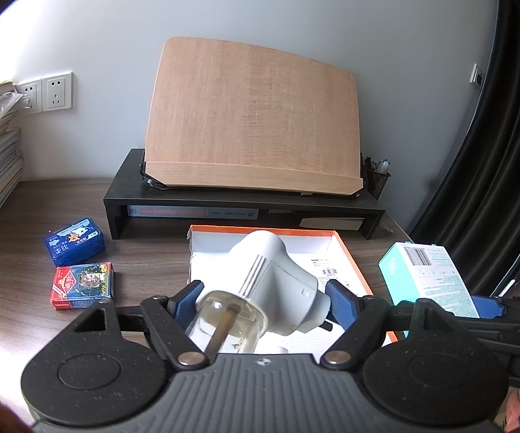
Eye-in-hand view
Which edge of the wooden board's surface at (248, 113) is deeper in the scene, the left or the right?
right
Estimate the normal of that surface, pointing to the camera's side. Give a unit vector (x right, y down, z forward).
(0.29, 0.05, -0.96)
